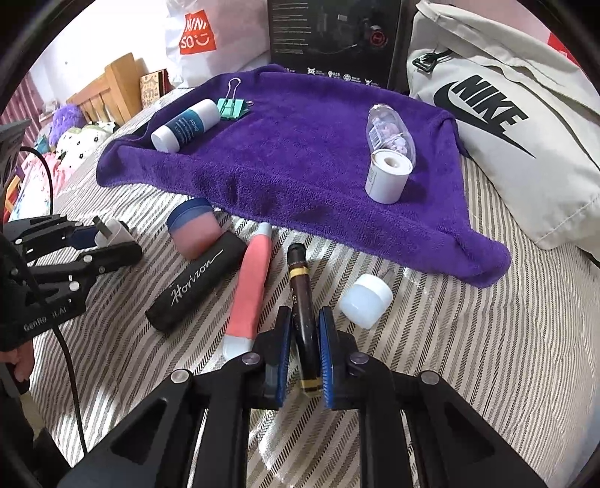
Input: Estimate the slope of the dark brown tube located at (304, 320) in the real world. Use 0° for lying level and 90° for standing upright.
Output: 2°.
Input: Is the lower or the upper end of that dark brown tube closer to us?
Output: The lower end.
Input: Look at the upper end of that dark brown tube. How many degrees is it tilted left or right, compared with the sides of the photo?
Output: Left by 7°.
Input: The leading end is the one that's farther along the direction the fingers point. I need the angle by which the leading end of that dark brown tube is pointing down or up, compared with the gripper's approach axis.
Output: Up by 44°.
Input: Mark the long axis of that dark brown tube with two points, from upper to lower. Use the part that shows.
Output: (295, 243) and (314, 396)
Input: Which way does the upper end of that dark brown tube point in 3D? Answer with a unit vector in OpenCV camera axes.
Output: (-0.11, -0.83, 0.55)
